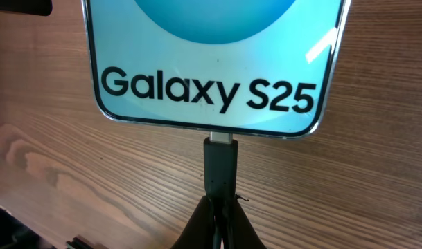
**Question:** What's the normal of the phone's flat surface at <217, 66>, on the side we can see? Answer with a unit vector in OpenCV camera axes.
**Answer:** x=-0.15, y=0.30, z=-0.94

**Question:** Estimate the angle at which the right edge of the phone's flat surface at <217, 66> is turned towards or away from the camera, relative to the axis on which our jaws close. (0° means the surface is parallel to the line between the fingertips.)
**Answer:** 6° towards

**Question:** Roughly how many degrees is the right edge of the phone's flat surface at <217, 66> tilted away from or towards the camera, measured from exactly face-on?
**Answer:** 7° towards

